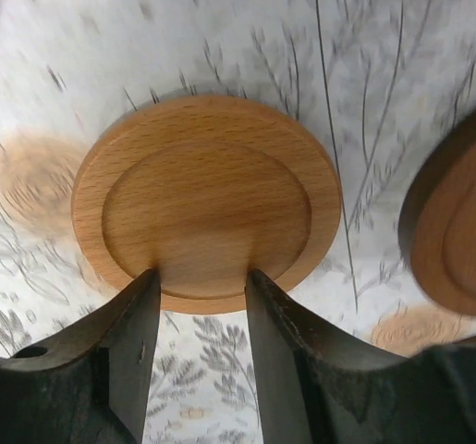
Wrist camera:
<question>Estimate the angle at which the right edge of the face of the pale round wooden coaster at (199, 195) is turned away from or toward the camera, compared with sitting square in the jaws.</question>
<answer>1 degree away from the camera</answer>
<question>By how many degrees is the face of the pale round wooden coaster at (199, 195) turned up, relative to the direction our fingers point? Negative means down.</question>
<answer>9</answer>
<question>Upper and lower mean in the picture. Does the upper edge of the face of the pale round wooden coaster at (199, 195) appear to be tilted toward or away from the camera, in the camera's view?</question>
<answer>Toward the camera</answer>
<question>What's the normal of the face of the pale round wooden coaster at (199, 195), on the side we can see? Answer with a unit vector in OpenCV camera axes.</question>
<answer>x=0.08, y=0.65, z=-0.76</answer>
